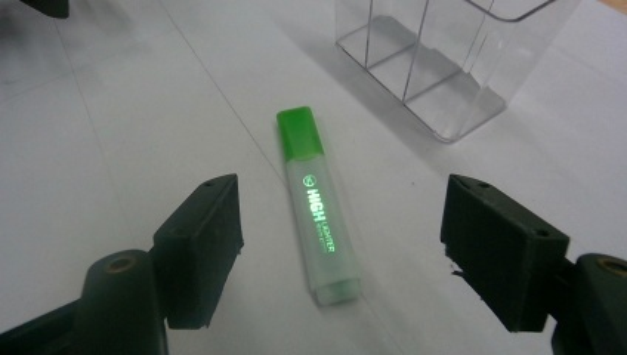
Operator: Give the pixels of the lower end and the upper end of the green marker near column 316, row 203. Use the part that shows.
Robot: column 337, row 302 and column 296, row 108
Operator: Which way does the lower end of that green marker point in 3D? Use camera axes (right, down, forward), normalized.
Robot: (0.18, 0.84, -0.51)
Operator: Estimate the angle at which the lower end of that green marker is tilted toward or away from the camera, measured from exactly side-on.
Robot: Toward by 29 degrees
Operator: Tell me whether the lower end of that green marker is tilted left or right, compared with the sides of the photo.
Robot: Right
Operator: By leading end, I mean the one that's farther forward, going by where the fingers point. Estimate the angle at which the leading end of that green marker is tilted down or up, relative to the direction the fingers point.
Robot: Up by 41 degrees
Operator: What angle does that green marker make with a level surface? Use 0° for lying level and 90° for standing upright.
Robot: 1 degree
